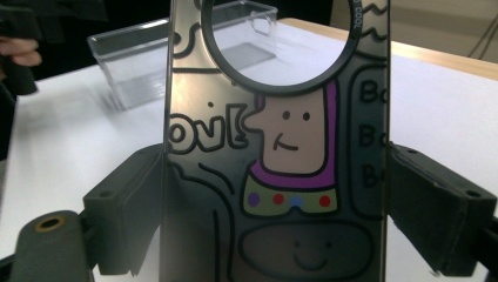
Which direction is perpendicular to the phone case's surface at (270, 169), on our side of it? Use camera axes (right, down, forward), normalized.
[-0.04, -0.01, -1.00]

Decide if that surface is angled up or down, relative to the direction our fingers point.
Up

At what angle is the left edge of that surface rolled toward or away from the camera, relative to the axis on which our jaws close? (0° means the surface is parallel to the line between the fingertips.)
3° away from the camera

